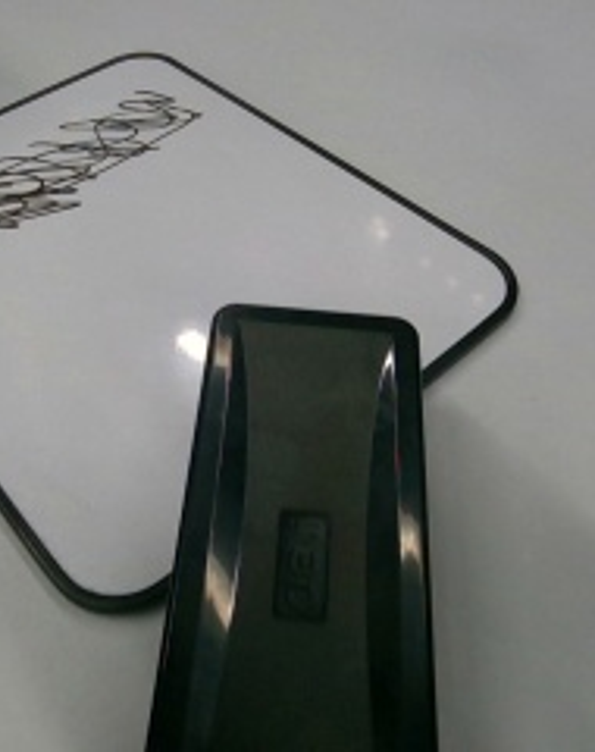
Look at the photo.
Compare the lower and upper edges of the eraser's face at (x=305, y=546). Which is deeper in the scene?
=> the upper edge
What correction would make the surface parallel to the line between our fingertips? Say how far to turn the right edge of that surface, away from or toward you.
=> turn it away from me by 3°
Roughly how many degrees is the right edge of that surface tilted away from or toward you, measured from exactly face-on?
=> away from me by 4°
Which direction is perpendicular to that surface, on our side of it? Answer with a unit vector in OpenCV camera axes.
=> x=0.04, y=-0.56, z=-0.83
